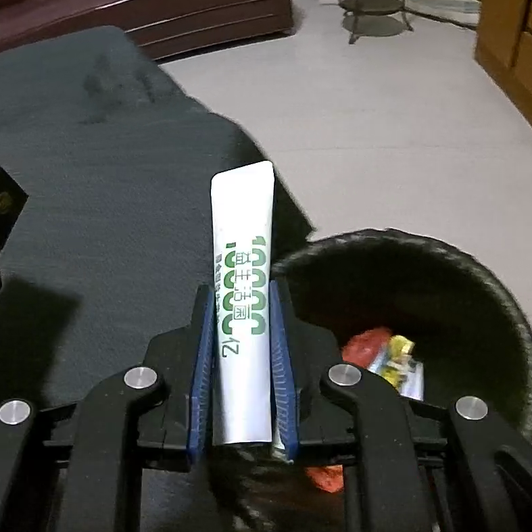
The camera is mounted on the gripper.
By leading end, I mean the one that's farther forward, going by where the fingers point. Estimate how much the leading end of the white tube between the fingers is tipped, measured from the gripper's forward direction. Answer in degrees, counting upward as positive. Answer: 38
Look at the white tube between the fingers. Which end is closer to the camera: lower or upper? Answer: the lower end
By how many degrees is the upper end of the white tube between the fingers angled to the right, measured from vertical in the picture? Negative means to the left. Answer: 0
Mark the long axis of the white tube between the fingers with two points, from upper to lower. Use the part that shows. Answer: [241, 161] and [242, 445]
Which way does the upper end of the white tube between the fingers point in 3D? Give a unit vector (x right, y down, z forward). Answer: [-0.04, -0.89, 0.46]
